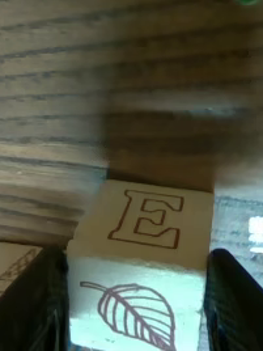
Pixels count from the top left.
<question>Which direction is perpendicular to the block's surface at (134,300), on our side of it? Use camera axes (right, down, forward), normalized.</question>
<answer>(-0.20, 0.46, -0.87)</answer>
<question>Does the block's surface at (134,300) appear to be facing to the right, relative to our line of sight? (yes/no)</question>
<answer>no</answer>
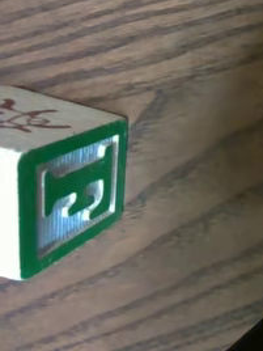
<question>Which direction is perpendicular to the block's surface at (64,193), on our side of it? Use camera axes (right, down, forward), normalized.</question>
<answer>(0.82, 0.28, -0.49)</answer>
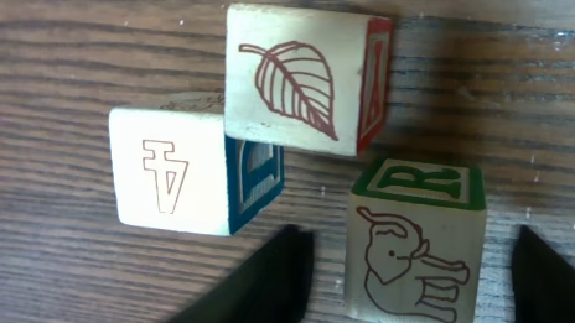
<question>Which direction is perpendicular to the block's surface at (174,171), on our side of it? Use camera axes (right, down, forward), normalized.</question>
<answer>(-0.41, 0.28, -0.87)</answer>
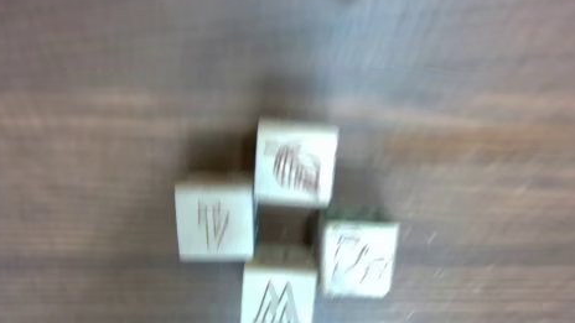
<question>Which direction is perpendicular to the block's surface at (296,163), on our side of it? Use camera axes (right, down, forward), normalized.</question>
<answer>(0.00, 0.15, -0.99)</answer>
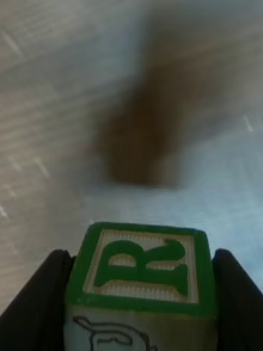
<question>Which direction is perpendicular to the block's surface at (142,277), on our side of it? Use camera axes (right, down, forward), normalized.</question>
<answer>(0.03, -0.83, -0.55)</answer>
